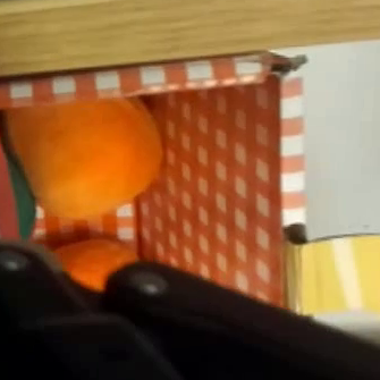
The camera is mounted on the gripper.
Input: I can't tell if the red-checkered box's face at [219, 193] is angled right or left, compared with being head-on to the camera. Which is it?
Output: Left.
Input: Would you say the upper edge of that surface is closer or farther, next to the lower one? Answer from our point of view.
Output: Closer.
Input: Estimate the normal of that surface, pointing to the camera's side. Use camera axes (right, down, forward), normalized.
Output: [-0.90, 0.20, -0.38]
